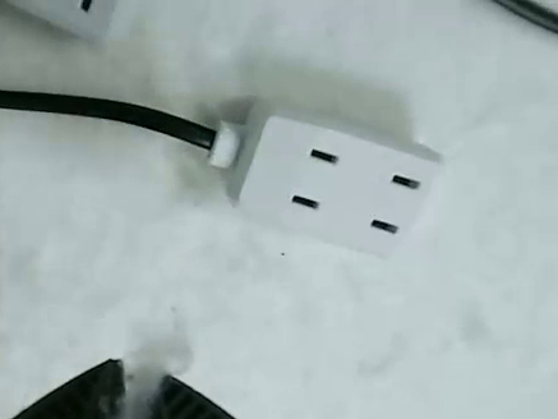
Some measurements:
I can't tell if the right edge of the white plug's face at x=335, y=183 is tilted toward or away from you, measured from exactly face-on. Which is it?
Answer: Away from me.
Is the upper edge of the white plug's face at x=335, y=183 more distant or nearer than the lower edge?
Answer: Nearer.
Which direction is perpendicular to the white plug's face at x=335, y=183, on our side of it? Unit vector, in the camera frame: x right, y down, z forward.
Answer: x=0.13, y=0.26, z=-0.96
